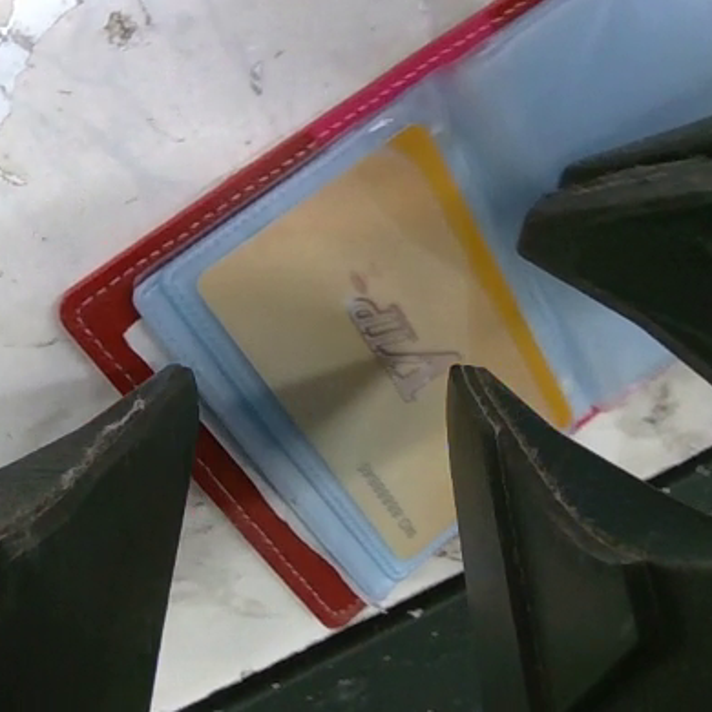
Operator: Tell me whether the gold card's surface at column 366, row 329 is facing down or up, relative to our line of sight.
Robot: down
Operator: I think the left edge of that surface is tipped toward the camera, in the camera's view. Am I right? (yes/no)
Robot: yes
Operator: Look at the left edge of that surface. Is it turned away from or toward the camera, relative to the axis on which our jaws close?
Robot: toward
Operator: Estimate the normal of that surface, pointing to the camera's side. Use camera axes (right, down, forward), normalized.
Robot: x=0.34, y=0.34, z=-0.88
